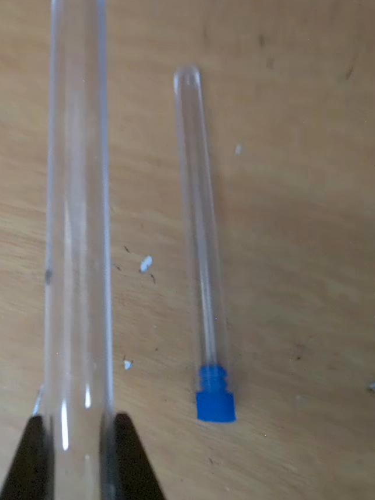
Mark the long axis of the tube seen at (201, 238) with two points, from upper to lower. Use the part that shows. (187, 66) and (217, 422)
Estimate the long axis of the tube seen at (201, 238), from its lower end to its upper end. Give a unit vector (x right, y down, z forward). x=-0.06, y=-0.98, z=0.20
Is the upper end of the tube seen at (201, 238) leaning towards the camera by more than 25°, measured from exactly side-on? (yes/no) No
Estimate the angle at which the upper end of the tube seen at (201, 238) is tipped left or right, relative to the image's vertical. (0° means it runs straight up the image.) 5° left
